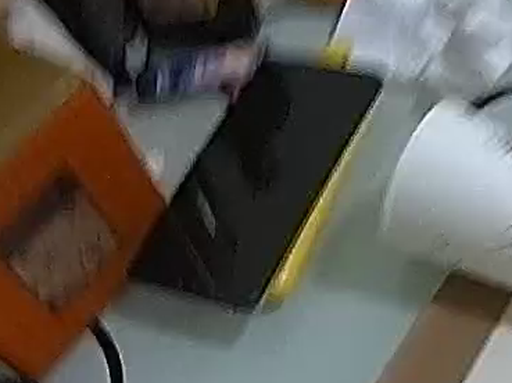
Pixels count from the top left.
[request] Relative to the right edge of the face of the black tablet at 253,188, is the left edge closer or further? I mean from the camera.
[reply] Further
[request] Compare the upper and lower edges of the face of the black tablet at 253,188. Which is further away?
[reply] Upper
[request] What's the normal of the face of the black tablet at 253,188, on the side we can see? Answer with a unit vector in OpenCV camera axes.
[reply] (-0.25, -0.62, -0.75)
